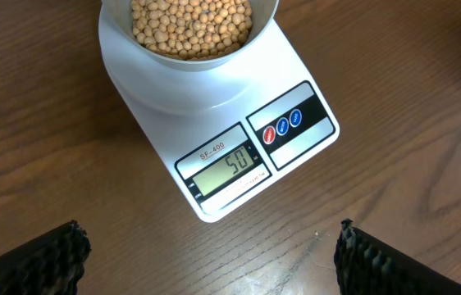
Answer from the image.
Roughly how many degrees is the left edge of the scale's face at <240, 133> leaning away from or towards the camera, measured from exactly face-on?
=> towards by 14°
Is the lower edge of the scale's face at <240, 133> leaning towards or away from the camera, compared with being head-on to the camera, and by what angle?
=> towards by 5°
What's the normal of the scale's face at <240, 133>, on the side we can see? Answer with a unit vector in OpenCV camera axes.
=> [0.20, -0.03, -0.98]
